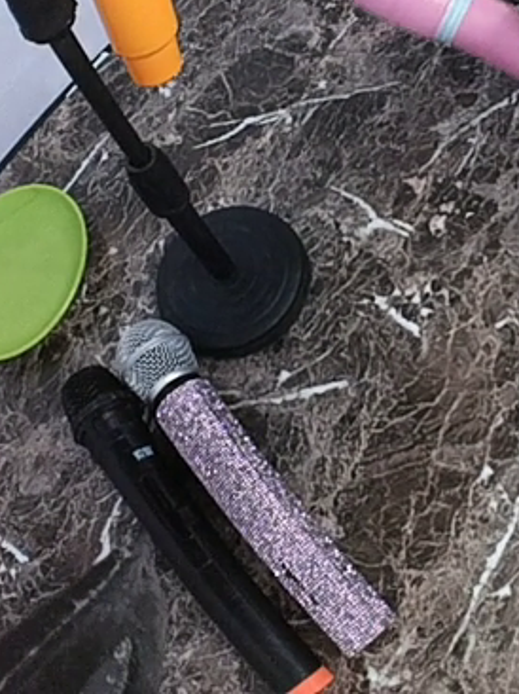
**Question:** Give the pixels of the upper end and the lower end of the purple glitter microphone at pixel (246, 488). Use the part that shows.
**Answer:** (133, 325) and (372, 640)

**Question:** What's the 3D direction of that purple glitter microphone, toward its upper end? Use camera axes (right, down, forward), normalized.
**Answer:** (-0.57, -0.72, 0.39)

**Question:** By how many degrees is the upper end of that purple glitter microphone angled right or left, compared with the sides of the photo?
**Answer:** Left by 37°

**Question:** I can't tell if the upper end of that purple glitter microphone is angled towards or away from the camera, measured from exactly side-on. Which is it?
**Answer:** Away from the camera

